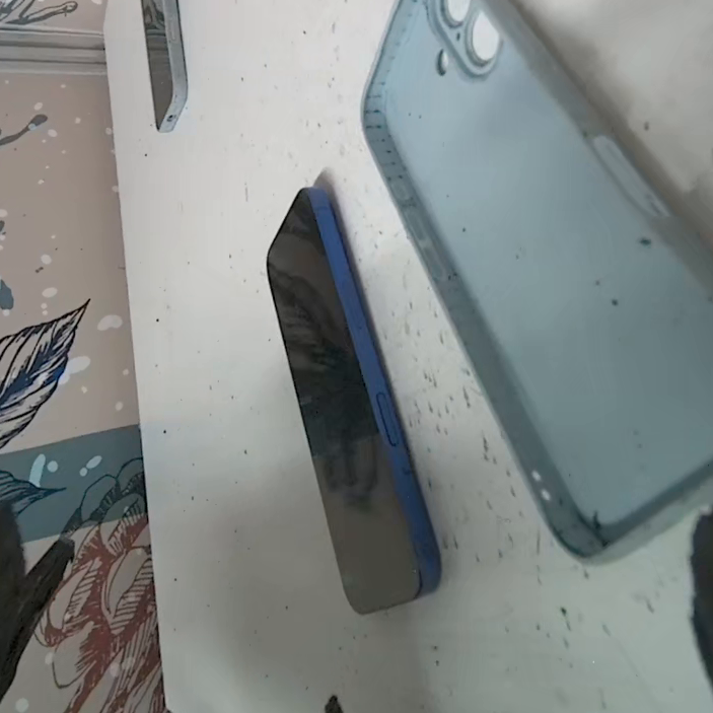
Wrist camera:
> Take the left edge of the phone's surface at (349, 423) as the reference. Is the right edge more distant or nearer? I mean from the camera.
nearer
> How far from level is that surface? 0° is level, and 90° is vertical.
1°
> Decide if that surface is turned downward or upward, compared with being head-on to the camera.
downward
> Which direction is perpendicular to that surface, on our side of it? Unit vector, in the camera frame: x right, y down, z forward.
[-0.88, 0.15, -0.45]
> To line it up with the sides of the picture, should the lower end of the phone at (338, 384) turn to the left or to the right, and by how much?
turn it 16° to the left
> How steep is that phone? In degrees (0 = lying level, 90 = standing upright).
1°
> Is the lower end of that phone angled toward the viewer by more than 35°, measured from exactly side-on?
no
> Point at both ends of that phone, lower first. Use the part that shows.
(400, 604) and (285, 195)
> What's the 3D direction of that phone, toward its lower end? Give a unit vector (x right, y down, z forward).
[0.30, 0.91, -0.28]
